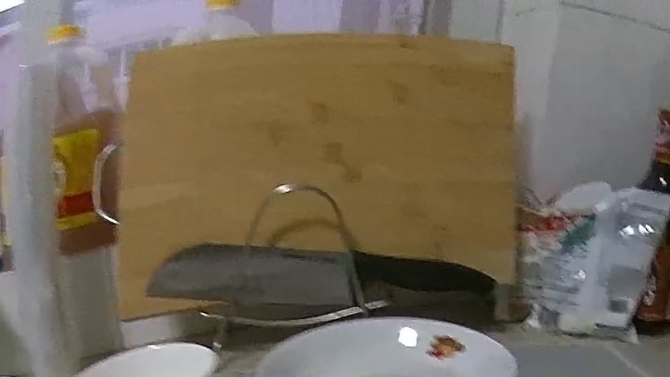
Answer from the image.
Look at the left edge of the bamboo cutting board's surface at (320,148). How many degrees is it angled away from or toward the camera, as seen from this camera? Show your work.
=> Normal (right, down, forward): [0.11, -0.23, -0.97]
Result: 5° toward the camera
